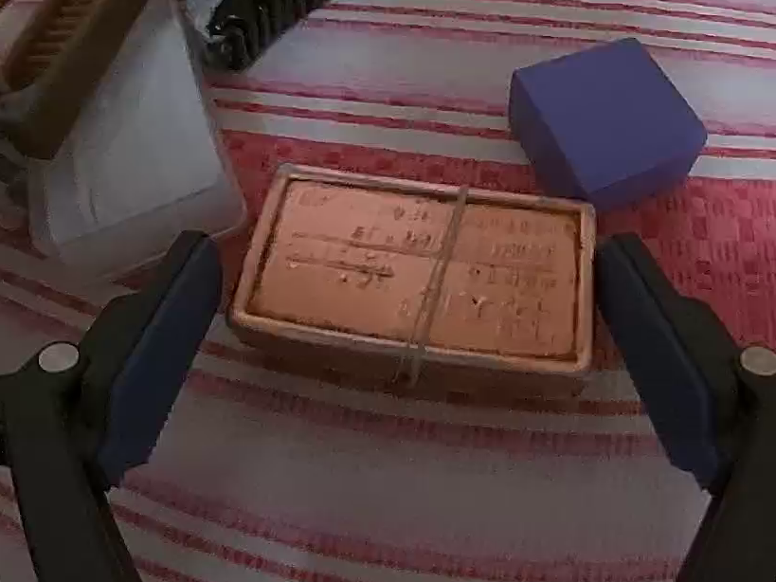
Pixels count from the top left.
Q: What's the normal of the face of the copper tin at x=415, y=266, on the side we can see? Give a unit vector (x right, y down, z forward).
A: (-0.06, -0.45, -0.89)
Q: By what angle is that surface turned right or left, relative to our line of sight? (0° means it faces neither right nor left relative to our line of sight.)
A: 2° left
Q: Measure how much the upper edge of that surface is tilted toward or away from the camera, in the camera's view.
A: 29° away
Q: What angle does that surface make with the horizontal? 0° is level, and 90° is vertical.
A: 6°
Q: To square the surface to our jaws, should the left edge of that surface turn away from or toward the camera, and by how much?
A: Turn it 2° toward the camera
